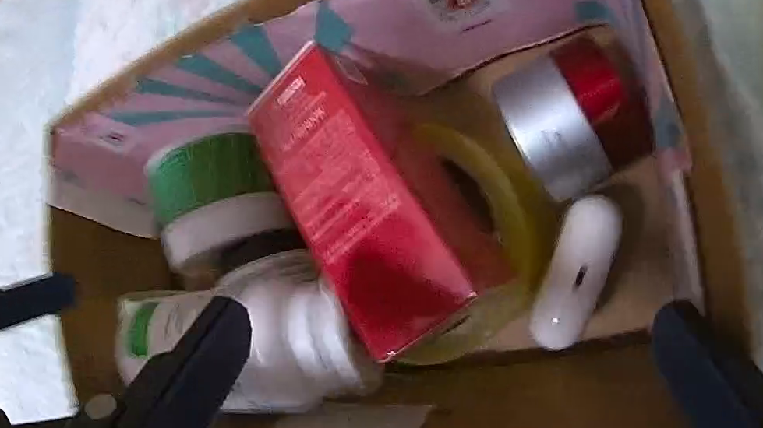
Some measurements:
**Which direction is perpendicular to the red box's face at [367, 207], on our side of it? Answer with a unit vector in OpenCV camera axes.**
[-0.45, -0.03, -0.89]

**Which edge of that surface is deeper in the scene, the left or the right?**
Left

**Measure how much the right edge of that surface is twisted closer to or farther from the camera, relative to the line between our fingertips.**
19 degrees closer

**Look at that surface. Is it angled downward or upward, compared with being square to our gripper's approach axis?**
Up

